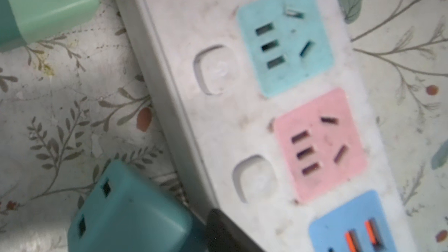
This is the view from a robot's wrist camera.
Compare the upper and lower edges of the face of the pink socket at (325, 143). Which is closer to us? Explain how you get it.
Normal (right, down, forward): [0.56, 0.15, -0.82]
Result: Upper

